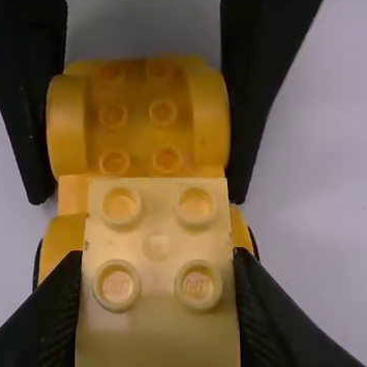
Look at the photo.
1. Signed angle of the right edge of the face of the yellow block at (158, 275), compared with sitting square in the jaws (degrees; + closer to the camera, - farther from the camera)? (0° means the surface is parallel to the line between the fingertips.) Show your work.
Normal (right, down, forward): x=0.04, y=-0.36, z=-0.93
Line between the fingertips: x=1.00, y=-0.01, z=0.06
Result: 0
